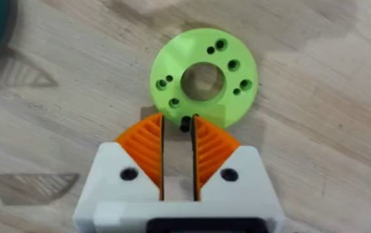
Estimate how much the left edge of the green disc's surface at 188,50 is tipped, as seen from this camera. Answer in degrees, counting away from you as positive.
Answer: -1
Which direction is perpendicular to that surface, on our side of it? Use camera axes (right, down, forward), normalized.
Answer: [0.00, 0.35, -0.94]
